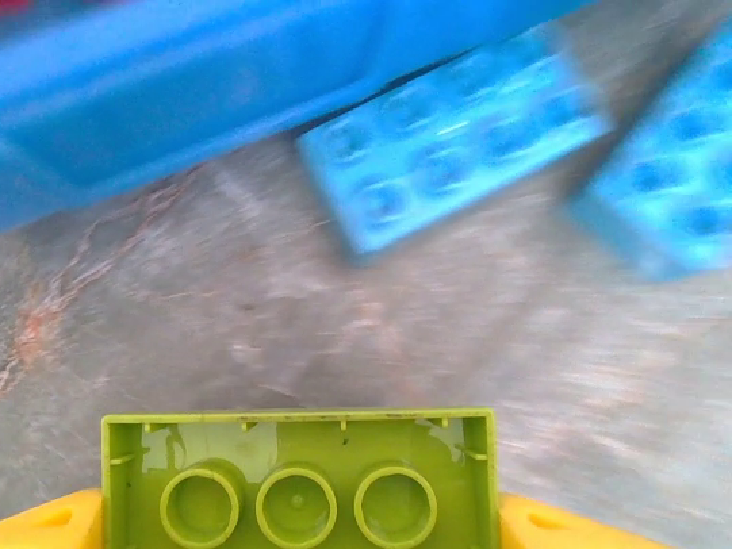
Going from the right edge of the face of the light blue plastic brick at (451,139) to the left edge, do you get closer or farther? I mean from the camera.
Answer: Closer.
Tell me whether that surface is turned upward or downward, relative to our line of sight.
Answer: Upward.
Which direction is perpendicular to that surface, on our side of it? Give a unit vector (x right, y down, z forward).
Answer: (0.18, -0.14, -0.97)
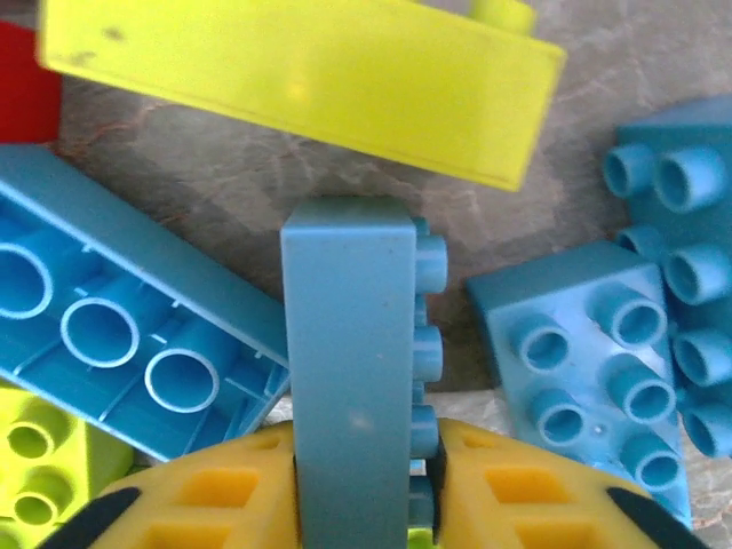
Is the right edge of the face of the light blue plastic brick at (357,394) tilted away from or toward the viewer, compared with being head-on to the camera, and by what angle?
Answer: 0 degrees.
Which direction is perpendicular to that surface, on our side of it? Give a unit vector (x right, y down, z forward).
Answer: (0.01, 0.27, -0.96)
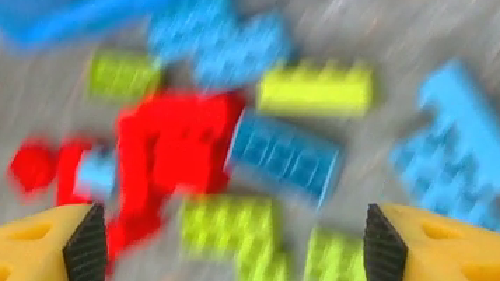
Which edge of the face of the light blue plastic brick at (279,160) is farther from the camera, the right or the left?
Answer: The left edge.
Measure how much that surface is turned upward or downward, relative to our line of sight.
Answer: Downward by 13 degrees.
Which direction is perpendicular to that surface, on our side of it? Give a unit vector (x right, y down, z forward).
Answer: (-0.44, 0.18, -0.88)
